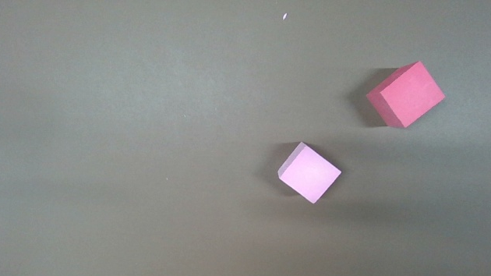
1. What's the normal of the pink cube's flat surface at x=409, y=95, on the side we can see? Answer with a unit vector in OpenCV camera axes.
[-0.08, 0.07, -0.99]
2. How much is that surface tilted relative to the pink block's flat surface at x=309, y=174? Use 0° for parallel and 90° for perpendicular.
1°.
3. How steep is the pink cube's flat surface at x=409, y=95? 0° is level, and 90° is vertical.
0°.
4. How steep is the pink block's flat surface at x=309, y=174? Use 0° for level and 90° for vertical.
1°.
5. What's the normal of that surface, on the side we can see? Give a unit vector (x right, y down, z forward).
[-0.07, 0.05, -1.00]
